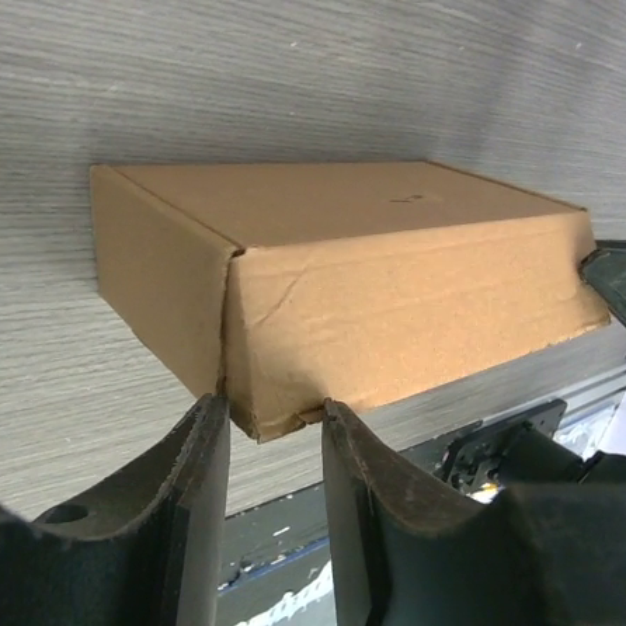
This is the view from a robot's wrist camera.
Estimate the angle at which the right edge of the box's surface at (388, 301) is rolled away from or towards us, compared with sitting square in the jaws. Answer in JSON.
{"direction": "away", "degrees": 35}
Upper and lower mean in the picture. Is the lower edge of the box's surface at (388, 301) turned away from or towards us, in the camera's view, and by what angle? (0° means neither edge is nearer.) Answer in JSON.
{"direction": "away", "degrees": 3}
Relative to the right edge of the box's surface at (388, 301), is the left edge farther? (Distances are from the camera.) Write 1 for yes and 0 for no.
0
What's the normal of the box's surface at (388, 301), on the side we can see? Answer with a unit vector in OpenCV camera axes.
[0.62, 0.05, -0.79]
